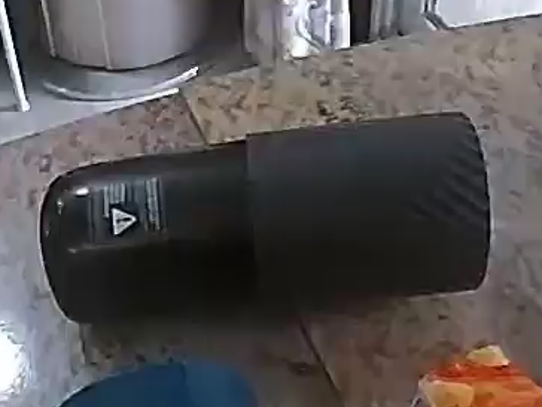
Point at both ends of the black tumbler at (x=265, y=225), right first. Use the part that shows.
(x=490, y=201) and (x=42, y=258)
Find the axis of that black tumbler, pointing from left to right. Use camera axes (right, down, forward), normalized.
x=0.99, y=-0.12, z=0.00
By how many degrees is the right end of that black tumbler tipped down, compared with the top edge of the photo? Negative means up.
-7
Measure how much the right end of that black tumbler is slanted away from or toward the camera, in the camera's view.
0°.
